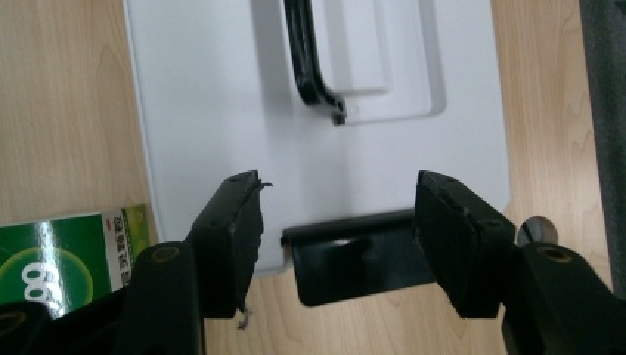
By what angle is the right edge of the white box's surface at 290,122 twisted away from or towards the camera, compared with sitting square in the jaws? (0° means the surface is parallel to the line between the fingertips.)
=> away by 9 degrees
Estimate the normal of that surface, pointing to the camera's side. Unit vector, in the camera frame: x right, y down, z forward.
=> [0.17, 0.00, -0.99]
